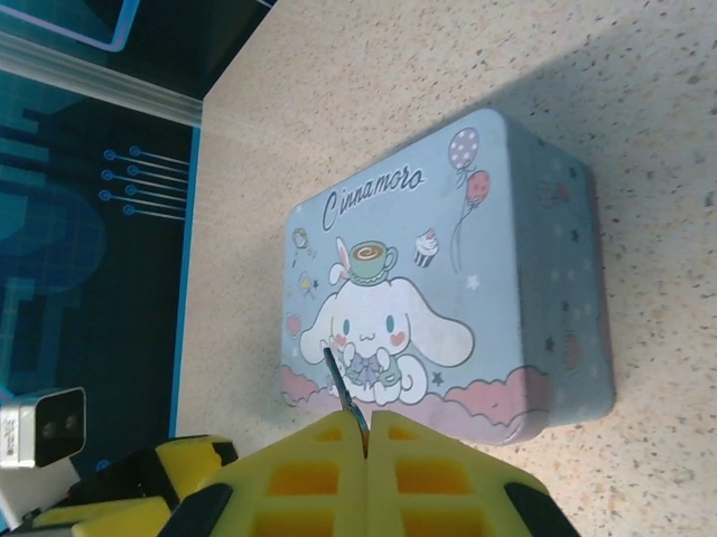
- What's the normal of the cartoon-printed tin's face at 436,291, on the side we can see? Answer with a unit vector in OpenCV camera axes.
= [-0.80, -0.11, -0.59]
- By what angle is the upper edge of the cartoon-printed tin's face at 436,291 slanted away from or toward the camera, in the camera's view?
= 6° away from the camera
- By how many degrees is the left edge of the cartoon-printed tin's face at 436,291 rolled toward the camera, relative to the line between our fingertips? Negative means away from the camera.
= -52
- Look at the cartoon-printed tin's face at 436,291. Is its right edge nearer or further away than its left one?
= nearer
